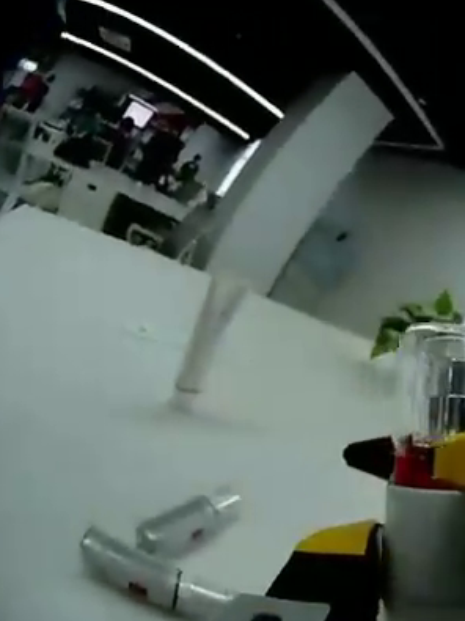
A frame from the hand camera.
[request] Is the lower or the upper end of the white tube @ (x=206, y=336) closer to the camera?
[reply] upper
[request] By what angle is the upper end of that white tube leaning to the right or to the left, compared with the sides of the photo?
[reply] 22° right
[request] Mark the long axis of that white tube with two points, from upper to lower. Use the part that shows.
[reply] (x=233, y=278) and (x=184, y=396)
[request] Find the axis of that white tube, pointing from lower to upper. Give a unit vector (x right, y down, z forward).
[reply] x=0.43, y=-0.87, z=-0.26
